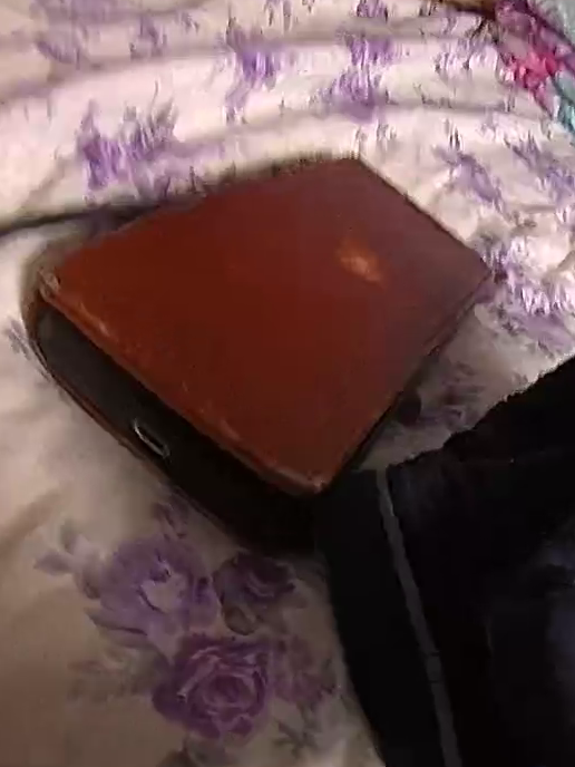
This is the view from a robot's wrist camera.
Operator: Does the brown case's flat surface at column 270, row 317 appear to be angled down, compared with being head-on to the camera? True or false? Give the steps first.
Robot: Normal (right, down, forward): [0.44, -0.65, -0.62]
Result: false
